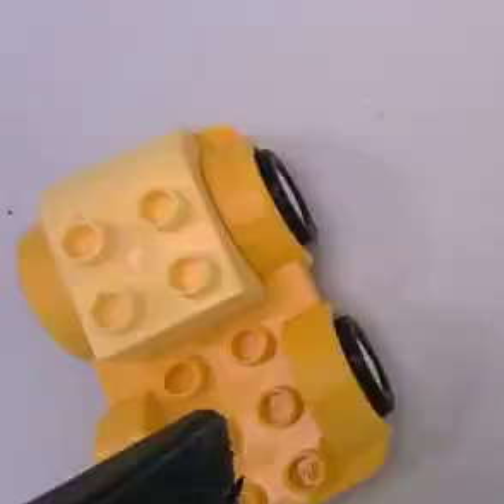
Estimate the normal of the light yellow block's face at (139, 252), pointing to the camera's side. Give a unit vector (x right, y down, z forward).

(-0.24, -0.21, -0.95)

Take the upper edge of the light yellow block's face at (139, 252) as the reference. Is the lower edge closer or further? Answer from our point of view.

Closer.

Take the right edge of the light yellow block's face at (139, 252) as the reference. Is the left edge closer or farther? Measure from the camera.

Farther.

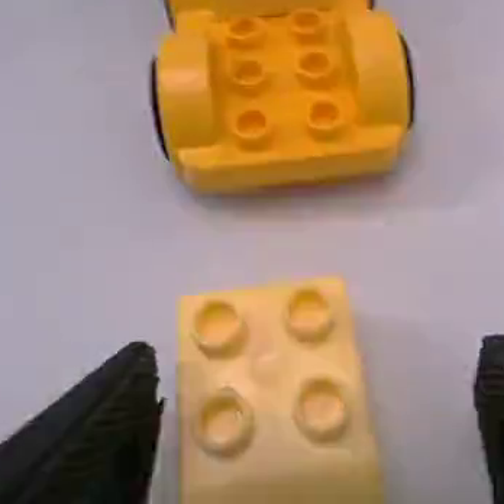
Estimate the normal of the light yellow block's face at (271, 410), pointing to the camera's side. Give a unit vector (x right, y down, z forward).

(-0.07, -0.46, -0.89)

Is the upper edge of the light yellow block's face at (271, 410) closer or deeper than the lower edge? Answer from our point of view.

Deeper.

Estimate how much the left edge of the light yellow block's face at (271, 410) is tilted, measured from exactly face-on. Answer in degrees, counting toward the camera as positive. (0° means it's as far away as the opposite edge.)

-3

